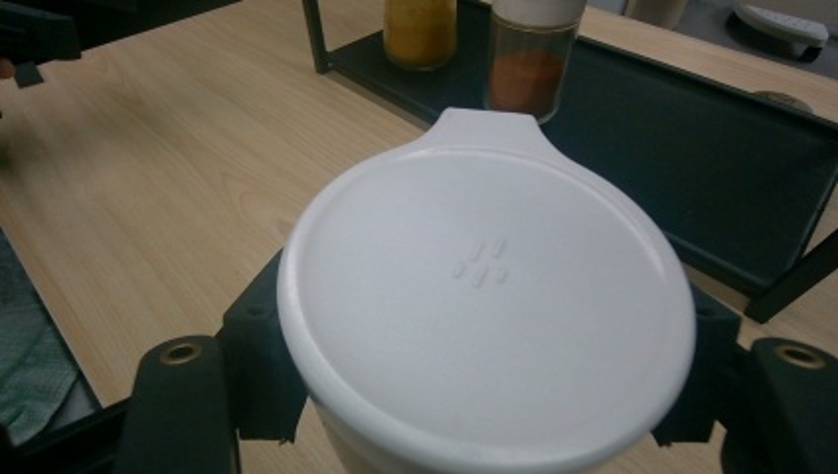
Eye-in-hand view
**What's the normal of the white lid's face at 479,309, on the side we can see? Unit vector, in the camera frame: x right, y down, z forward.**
[0.04, -0.65, -0.76]

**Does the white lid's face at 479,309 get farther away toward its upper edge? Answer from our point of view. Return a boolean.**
True

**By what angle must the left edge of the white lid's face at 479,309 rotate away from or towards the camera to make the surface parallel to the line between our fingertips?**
Turn it 2° away from the camera.

